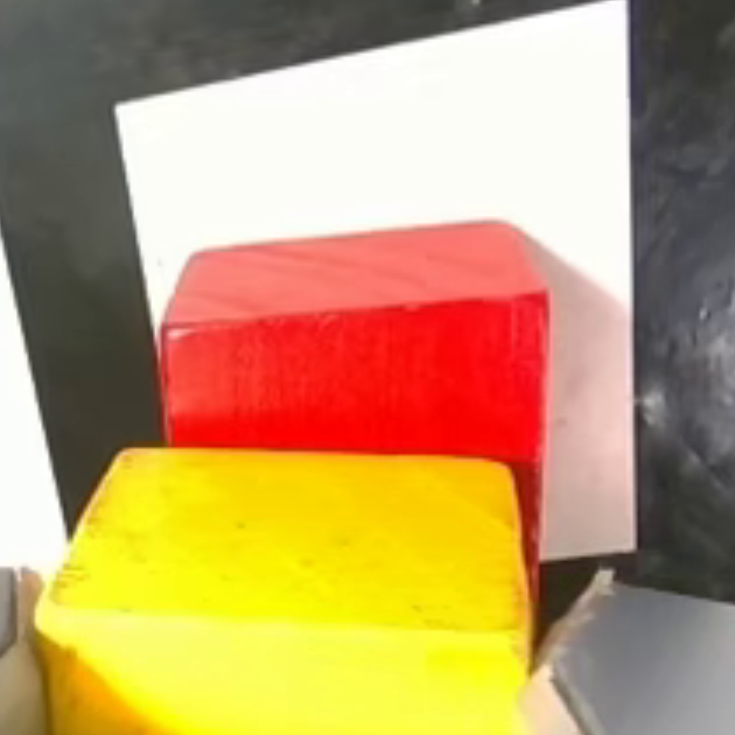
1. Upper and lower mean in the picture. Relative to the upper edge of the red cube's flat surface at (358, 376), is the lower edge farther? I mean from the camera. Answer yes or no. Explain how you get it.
Normal (right, down, forward): [-0.01, 0.18, -0.98]
Result: yes
